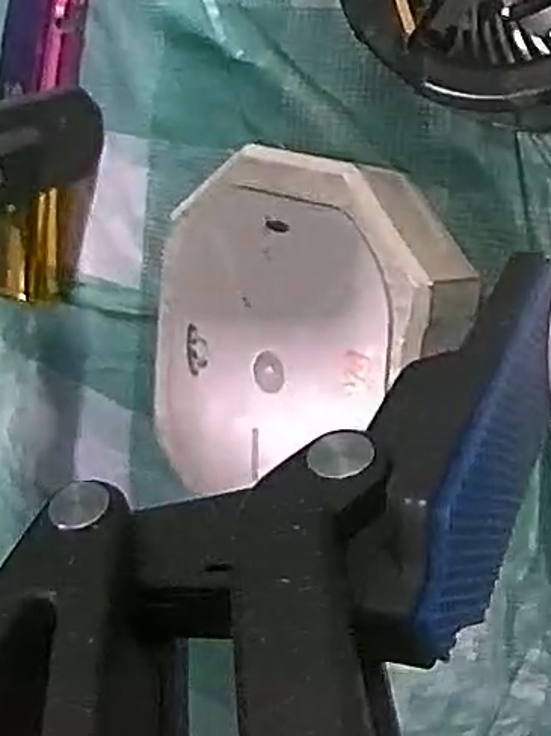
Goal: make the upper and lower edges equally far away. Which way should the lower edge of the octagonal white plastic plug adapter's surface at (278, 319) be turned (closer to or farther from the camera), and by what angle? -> turn it closer to the camera by 5°
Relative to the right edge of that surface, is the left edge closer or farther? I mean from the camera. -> farther
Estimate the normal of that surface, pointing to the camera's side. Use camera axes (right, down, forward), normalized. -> [-0.60, 0.11, -0.79]
